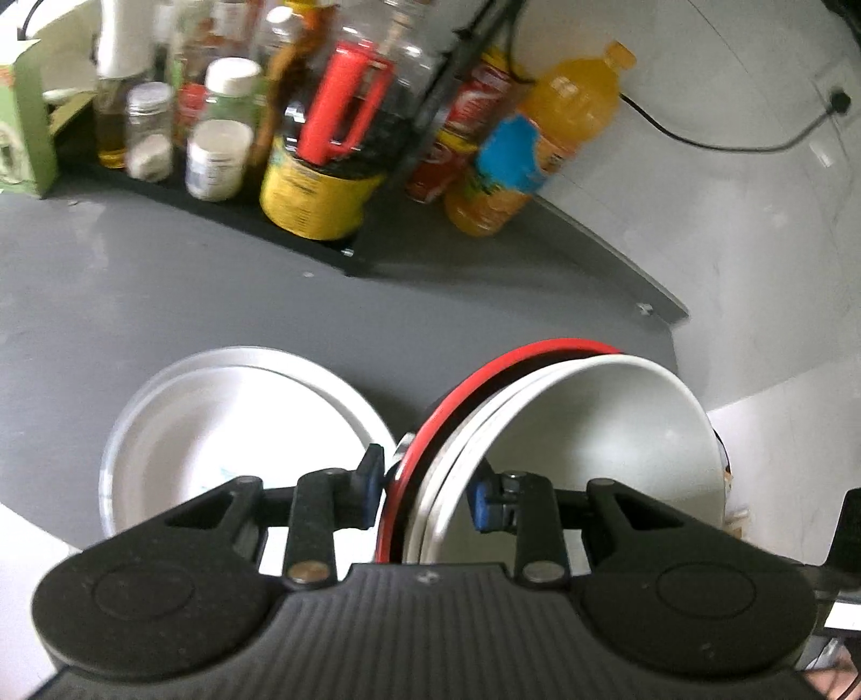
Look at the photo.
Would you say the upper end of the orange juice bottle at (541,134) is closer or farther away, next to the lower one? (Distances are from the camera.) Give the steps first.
Ends: upper (624,47); lower (458,227)
Axis, lower to upper (right, down, forward): (0.50, -0.46, -0.73)
Result: Closer.
